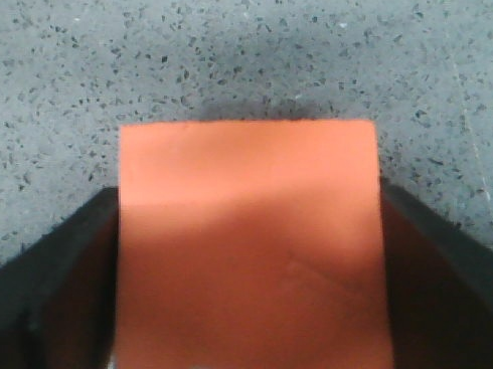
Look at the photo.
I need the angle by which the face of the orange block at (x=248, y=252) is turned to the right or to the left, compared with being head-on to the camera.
5° to the right

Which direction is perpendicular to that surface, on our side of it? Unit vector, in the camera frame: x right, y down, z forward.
(0.08, -0.06, -0.99)

